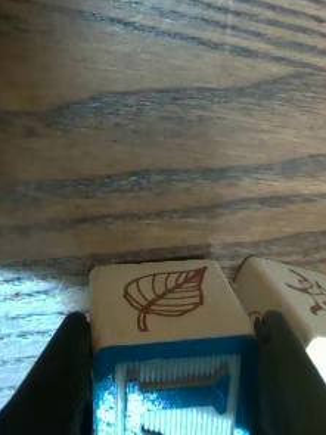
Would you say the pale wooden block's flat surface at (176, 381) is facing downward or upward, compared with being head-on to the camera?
Downward

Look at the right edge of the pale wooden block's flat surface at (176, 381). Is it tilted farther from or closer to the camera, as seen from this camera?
Farther from the camera

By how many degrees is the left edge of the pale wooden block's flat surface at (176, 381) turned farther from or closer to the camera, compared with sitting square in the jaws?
9° closer to the camera

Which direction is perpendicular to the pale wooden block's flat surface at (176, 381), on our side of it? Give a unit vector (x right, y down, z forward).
x=0.15, y=0.29, z=-0.95

